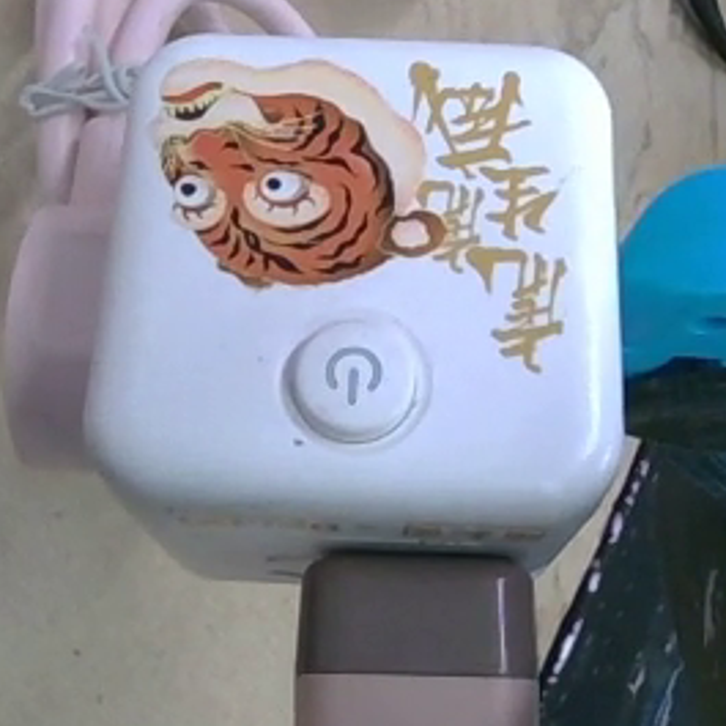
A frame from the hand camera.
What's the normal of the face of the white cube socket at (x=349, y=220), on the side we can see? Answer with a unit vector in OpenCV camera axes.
x=-0.02, y=-0.30, z=-0.95
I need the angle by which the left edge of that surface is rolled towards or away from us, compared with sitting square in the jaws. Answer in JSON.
{"direction": "away", "degrees": 1}
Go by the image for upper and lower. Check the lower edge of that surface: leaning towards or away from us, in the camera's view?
towards
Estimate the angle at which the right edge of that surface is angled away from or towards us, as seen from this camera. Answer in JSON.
{"direction": "towards", "degrees": 2}
